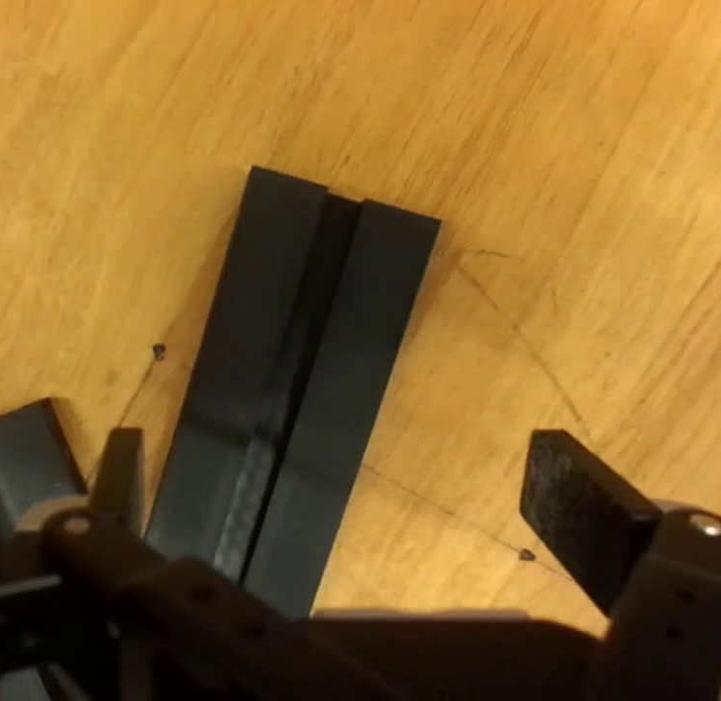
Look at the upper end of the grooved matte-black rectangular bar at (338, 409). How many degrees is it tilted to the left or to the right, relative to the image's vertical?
19° right
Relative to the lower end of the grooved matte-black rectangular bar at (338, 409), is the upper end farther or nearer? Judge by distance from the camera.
Nearer
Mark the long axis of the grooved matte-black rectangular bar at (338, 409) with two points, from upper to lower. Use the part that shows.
(405, 211) and (269, 609)
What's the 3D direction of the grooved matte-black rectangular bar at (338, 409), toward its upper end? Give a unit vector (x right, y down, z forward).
(0.31, -0.94, -0.13)
